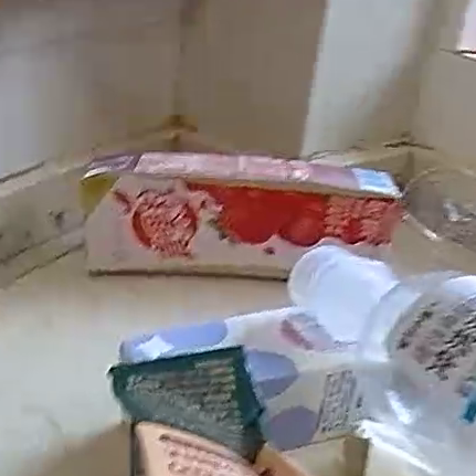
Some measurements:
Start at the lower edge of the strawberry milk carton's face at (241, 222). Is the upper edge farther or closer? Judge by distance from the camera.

Closer

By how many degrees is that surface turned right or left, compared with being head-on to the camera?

Right by 1°

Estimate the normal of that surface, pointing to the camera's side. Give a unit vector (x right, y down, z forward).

x=0.01, y=0.30, z=-0.95

